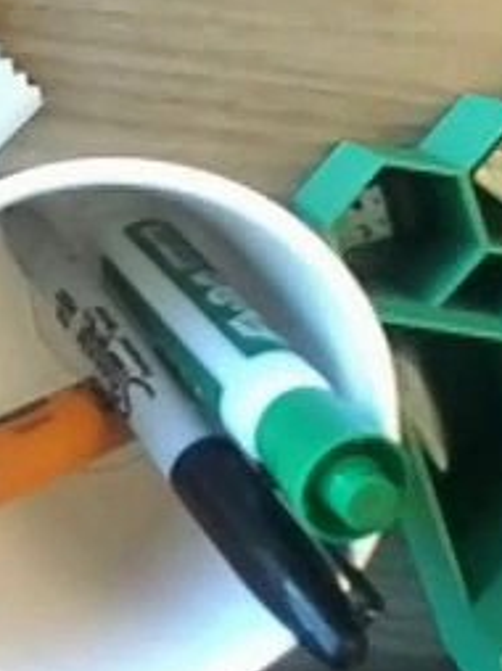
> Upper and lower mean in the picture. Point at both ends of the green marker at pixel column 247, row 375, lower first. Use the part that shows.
column 384, row 529 and column 110, row 222
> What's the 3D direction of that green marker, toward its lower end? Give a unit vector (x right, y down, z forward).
(0.42, 0.46, -0.78)
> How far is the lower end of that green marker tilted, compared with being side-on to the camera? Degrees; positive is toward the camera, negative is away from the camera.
52
